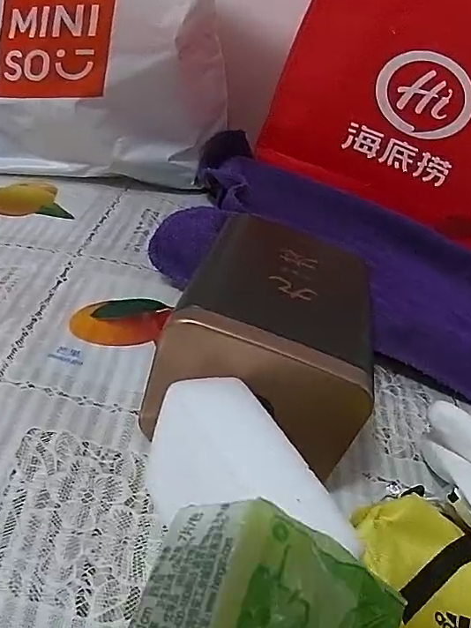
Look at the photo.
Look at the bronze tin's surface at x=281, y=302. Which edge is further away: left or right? The right edge
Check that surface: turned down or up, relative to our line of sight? Up
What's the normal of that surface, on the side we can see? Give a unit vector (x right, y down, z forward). [0.28, -0.80, -0.52]
